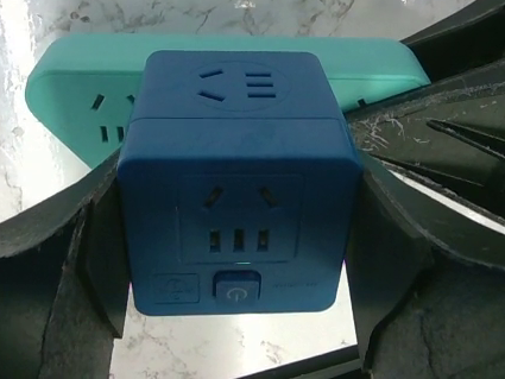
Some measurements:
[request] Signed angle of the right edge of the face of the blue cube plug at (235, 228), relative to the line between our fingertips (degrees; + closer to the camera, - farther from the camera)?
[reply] -4
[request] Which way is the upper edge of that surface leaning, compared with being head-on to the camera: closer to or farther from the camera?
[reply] closer
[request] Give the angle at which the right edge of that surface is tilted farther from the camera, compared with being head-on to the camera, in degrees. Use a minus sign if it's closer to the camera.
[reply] 4
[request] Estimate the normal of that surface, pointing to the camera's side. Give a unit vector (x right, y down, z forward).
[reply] (0.07, 0.62, -0.78)
